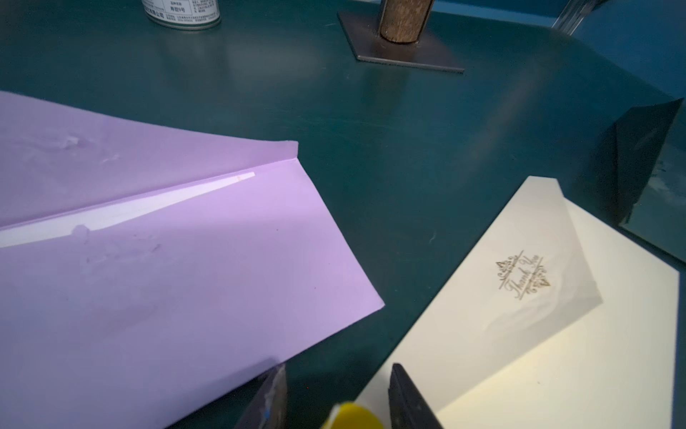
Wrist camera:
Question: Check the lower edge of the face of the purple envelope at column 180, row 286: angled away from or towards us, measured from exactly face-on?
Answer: Towards us

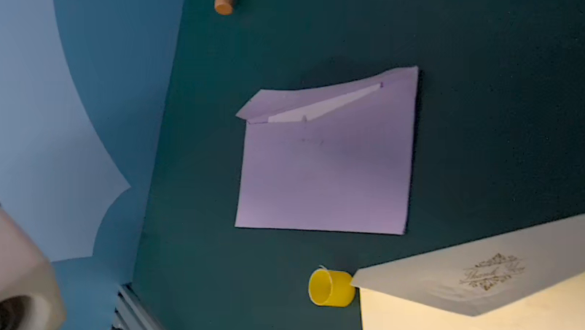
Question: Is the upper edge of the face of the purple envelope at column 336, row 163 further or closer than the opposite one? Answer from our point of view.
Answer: Further

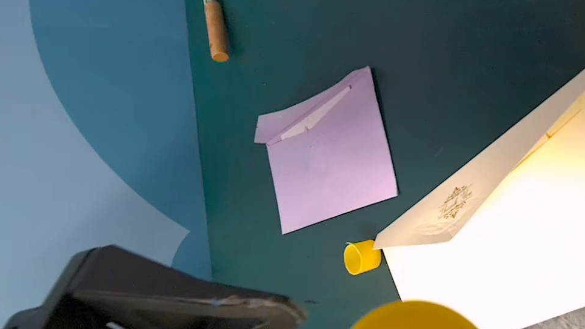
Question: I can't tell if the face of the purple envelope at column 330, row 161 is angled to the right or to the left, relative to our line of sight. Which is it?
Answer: To the left

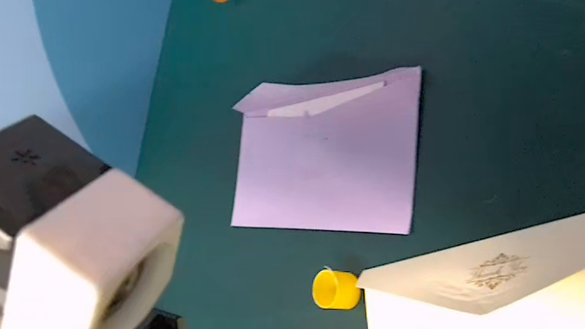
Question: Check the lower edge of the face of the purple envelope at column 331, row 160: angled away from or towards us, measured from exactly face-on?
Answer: Towards us

